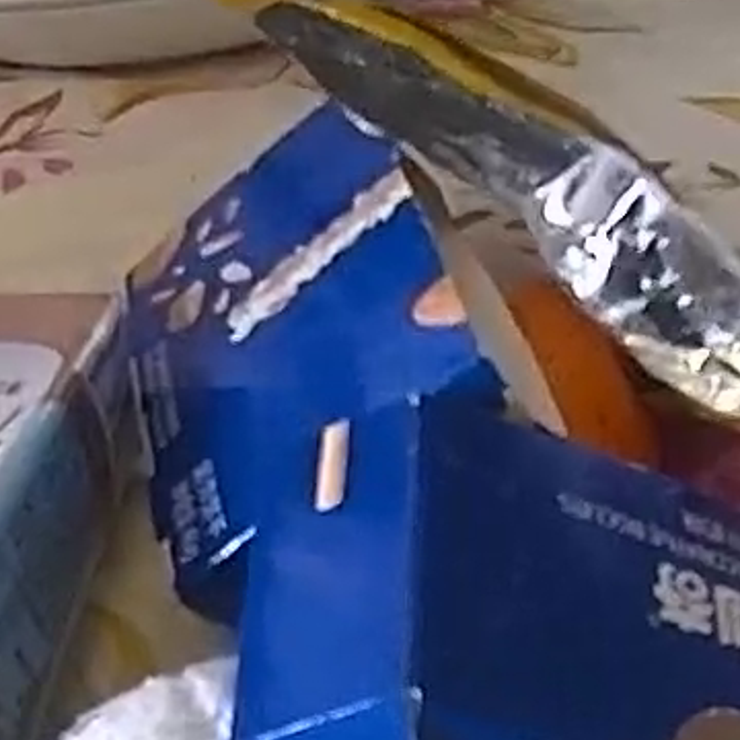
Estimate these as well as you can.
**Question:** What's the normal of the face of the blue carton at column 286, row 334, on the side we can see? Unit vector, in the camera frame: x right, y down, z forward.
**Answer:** [-0.62, -0.54, -0.57]

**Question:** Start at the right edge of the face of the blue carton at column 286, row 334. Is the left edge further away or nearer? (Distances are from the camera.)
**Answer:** Further away

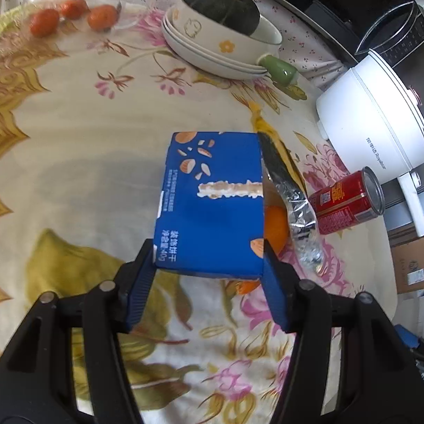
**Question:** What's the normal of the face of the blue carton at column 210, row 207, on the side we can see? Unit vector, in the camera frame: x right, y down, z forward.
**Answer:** [-0.01, -0.31, -0.95]

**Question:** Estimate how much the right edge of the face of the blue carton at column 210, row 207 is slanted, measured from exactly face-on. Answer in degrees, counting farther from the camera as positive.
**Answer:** -1

